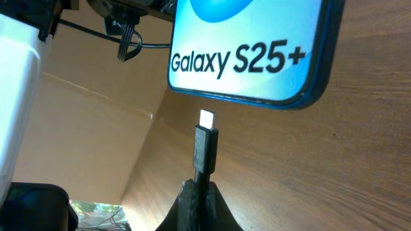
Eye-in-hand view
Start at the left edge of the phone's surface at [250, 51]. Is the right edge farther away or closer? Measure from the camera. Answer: Closer
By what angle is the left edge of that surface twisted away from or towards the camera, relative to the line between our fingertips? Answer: 48 degrees away
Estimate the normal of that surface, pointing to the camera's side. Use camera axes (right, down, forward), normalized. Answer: x=-0.75, y=-0.03, z=-0.67
